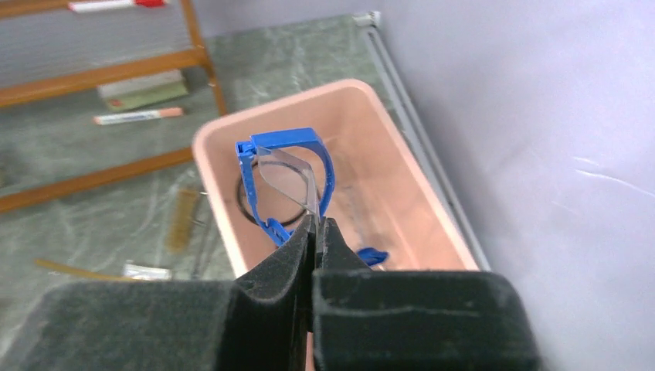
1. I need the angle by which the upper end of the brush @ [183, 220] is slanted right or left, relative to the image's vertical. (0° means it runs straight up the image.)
12 degrees right
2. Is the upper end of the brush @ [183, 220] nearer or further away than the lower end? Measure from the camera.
further away
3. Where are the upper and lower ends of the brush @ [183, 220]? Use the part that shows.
[189, 188] and [176, 252]
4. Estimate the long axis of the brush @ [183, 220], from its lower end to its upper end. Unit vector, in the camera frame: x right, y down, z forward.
x=0.04, y=-0.93, z=0.38
